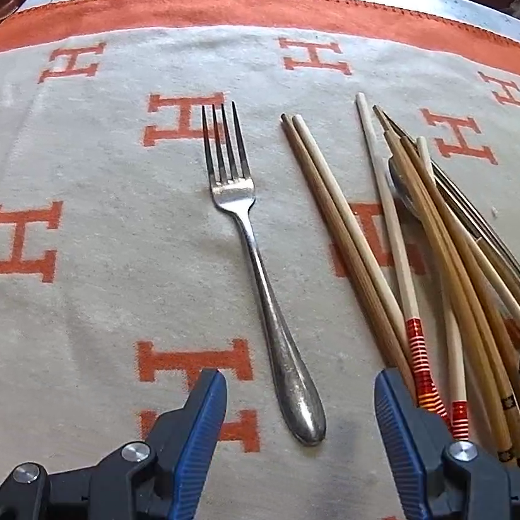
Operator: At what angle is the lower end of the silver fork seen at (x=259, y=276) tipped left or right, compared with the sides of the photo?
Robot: right by 17°
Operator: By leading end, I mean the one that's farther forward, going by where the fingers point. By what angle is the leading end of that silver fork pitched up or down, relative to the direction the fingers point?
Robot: up by 53°
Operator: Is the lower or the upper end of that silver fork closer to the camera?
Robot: lower
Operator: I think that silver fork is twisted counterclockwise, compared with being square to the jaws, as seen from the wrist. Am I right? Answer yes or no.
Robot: yes
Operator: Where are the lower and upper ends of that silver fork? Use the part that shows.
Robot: (x=315, y=445) and (x=210, y=104)
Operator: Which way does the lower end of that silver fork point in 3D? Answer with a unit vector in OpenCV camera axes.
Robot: (0.27, 0.87, -0.41)
